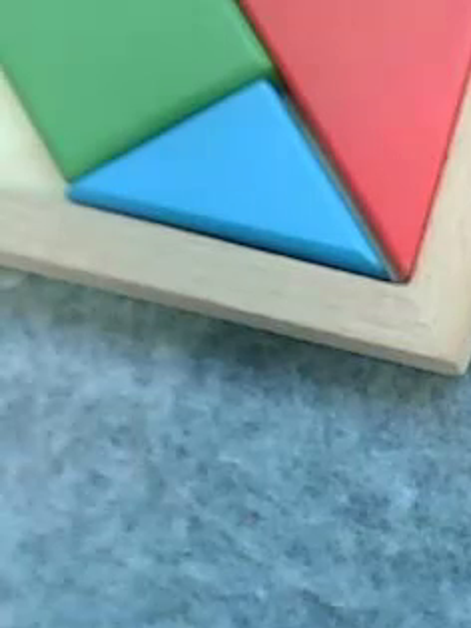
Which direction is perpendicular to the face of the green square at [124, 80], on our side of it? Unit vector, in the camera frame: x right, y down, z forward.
x=-0.36, y=-0.25, z=-0.90
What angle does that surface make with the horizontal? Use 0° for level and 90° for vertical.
3°
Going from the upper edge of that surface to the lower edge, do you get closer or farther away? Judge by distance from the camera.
closer
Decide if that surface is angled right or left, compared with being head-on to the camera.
left
